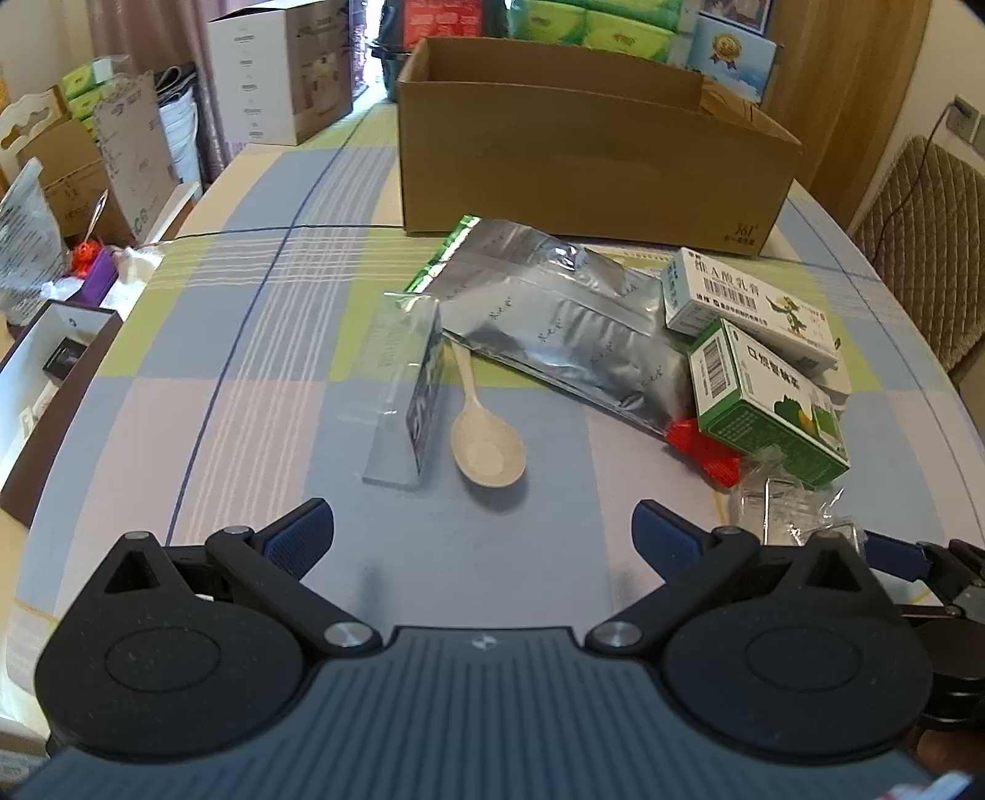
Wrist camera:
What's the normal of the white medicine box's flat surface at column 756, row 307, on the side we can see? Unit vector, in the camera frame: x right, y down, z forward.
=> x=0.24, y=-0.39, z=-0.89
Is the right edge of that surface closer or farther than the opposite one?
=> farther
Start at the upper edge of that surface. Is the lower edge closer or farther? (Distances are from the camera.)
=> closer
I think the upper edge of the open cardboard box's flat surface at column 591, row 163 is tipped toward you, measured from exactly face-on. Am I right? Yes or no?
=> yes
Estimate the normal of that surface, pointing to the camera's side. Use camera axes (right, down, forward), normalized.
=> x=0.06, y=0.82, z=-0.56
